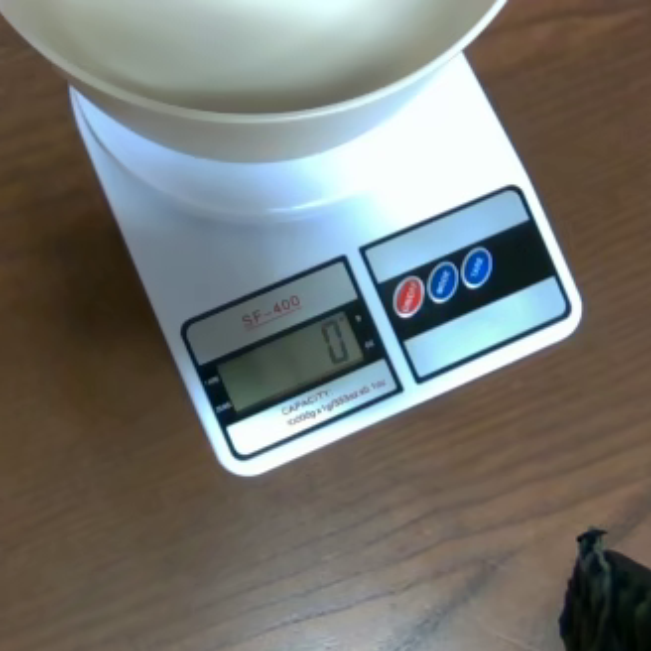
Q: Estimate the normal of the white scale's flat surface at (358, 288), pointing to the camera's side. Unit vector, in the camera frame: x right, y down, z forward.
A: [0.14, -0.12, -0.98]
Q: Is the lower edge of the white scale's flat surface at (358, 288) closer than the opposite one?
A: yes
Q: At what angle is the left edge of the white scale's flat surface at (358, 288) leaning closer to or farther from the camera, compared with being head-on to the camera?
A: closer to the camera by 11 degrees
